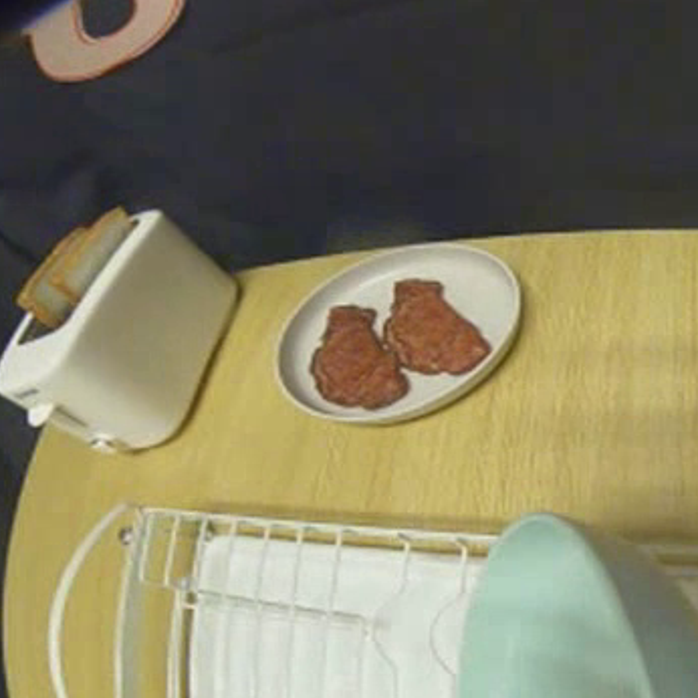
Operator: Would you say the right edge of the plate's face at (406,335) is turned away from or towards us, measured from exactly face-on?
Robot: Towards.
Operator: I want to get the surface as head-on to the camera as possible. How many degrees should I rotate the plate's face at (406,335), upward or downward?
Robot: Turn it down by 34 degrees.
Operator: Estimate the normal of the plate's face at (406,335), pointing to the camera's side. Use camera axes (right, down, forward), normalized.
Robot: [-0.42, -0.50, -0.76]
